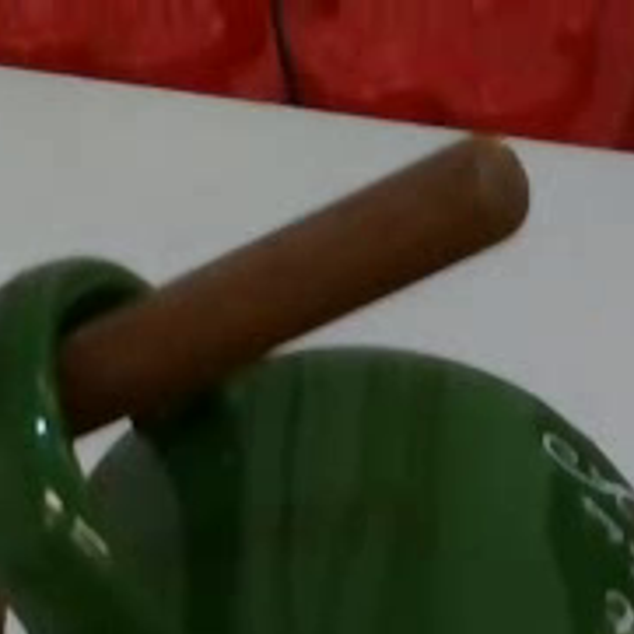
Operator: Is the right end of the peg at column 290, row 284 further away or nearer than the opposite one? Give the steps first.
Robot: Ends: right column 525, row 169; left column 57, row 397
Axis, left to right (right, down, forward): (0.86, -0.41, -0.29)
Result: Nearer.
